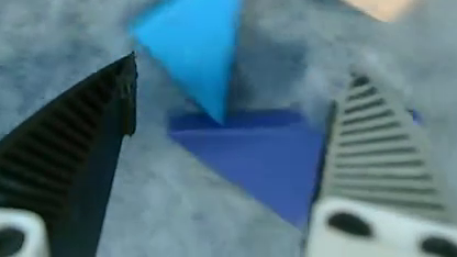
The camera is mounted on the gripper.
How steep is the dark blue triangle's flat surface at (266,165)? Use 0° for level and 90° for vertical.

2°

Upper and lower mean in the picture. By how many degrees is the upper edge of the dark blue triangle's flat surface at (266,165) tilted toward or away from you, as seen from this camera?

44° toward me

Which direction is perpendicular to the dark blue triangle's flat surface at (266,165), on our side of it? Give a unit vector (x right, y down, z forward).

x=0.07, y=0.64, z=-0.76

